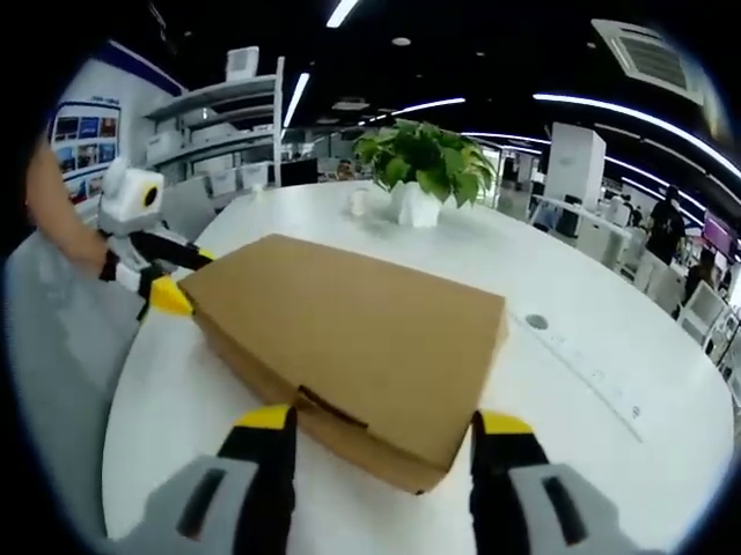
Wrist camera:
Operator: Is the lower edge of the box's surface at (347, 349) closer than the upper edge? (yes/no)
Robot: yes
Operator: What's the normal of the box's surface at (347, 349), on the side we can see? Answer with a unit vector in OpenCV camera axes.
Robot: (-0.03, -0.86, -0.51)
